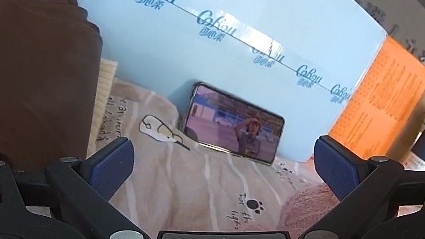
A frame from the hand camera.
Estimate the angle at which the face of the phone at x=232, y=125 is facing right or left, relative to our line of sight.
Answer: right by 36°
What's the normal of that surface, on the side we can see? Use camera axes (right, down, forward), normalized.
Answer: [0.54, 0.04, -0.84]
